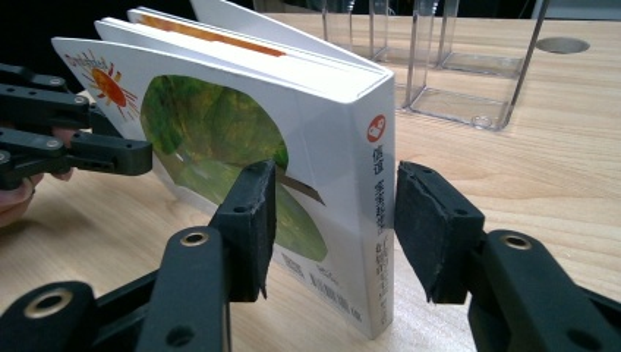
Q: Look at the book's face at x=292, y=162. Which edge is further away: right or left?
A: the left edge
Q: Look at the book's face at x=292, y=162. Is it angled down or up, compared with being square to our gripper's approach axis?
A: down
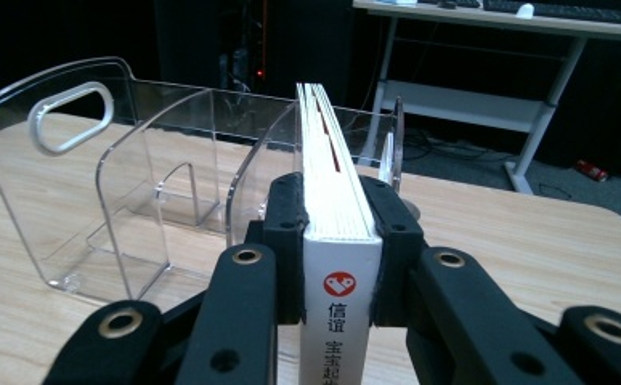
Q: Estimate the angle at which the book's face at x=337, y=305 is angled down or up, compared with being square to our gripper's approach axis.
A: down by 7 degrees
